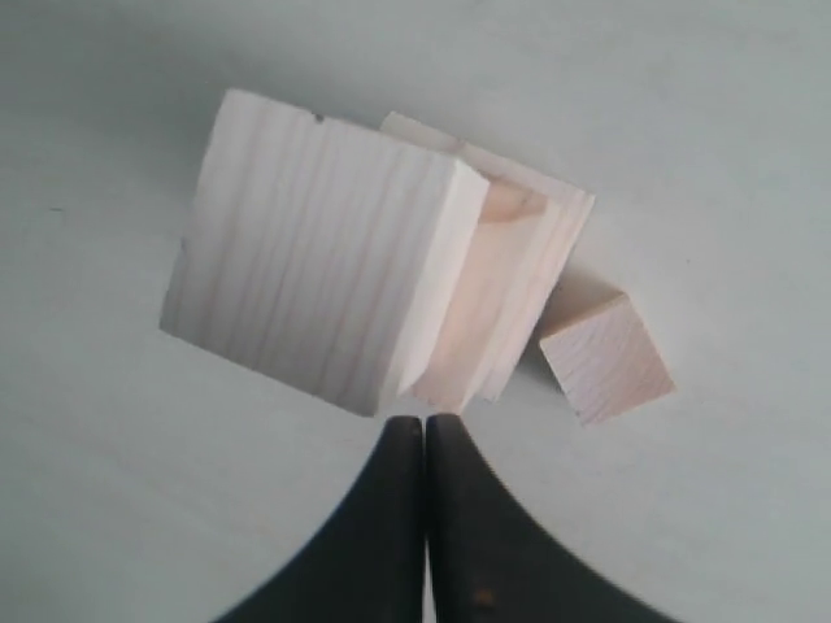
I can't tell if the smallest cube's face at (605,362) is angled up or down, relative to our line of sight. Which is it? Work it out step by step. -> Normal (right, down, forward): (-0.26, 0.11, -0.96)
Result: Down.
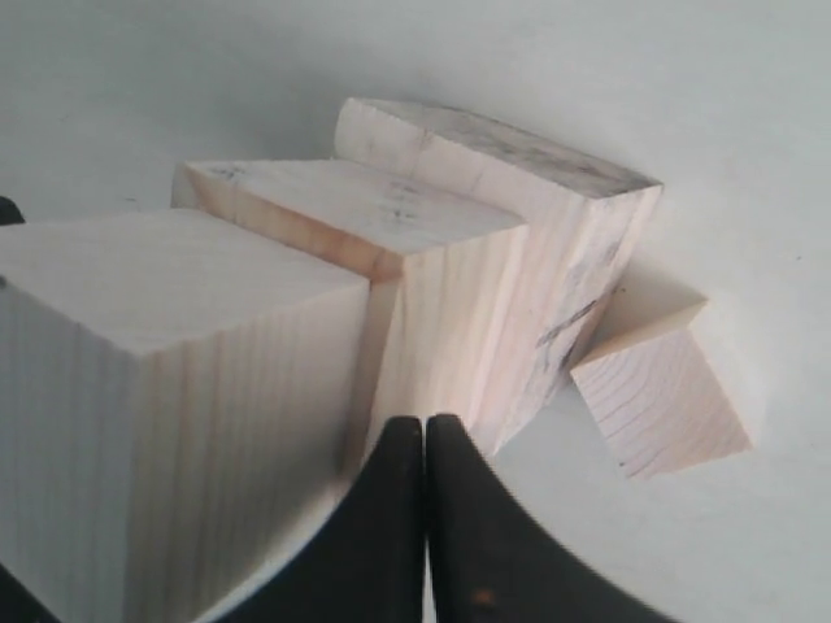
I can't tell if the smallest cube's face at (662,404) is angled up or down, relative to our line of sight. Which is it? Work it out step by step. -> Normal (right, down, forward): (-0.52, 0.21, -0.83)
Result: Down.
